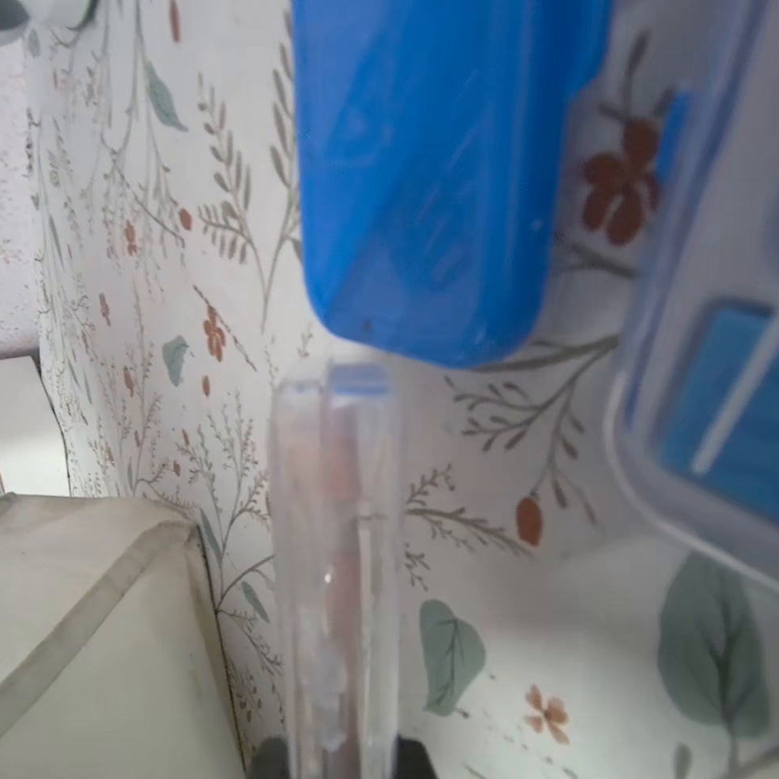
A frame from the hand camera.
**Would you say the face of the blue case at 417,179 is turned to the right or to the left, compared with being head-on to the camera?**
left

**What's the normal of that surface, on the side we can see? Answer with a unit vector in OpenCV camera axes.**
x=-0.72, y=0.19, z=-0.67

